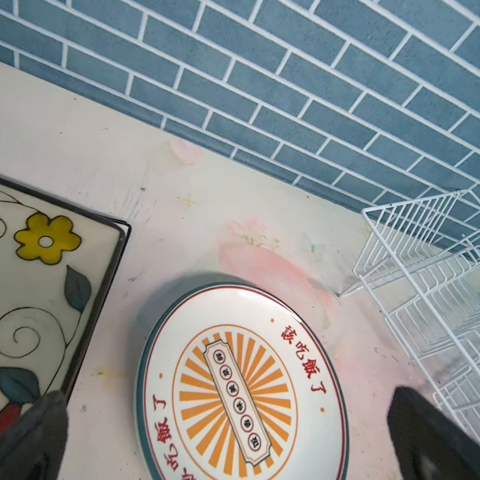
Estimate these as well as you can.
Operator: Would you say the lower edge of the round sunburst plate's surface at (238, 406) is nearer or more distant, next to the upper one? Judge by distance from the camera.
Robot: nearer
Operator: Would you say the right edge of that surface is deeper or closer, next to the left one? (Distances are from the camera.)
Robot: deeper
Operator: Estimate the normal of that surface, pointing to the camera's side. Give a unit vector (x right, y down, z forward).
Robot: (0.45, -0.53, -0.72)
